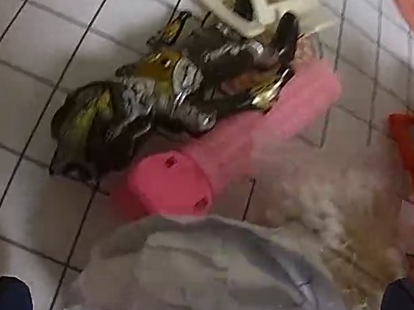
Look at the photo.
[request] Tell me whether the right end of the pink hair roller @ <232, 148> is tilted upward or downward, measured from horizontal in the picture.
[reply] upward
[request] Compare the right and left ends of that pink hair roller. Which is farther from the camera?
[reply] the right end
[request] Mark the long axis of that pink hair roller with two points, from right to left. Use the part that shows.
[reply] <338, 77> and <125, 218>
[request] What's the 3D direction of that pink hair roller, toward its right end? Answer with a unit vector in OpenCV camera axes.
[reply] x=0.72, y=-0.46, z=0.52
